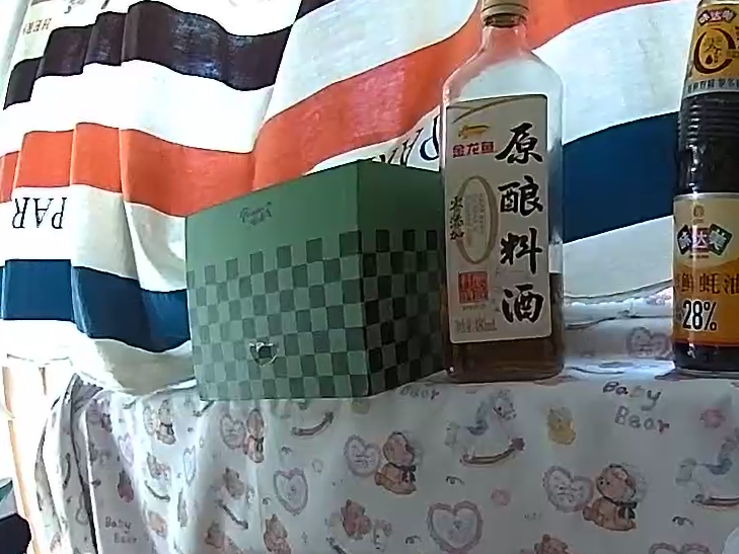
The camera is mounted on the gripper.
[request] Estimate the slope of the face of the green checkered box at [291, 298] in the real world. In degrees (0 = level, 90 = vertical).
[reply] 86 deg
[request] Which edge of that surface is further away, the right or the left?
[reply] left
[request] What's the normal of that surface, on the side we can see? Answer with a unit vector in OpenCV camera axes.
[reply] x=-0.62, y=0.06, z=-0.78
